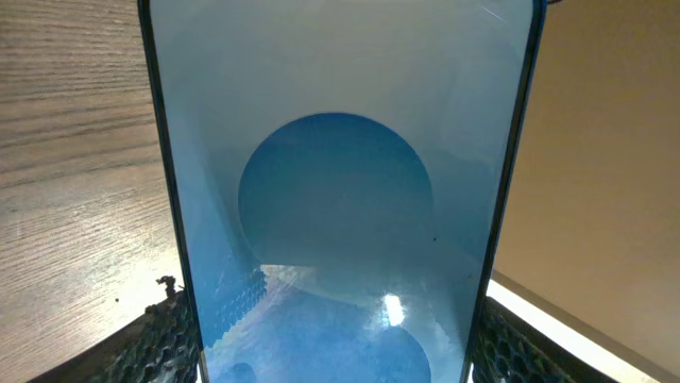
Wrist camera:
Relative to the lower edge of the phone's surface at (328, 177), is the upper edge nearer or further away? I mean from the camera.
nearer
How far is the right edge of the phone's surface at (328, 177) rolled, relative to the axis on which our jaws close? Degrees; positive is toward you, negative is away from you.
1
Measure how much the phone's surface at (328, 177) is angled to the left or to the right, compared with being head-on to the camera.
left by 3 deg
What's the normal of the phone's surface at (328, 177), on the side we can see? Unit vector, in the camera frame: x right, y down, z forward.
(-0.02, 0.30, -0.95)
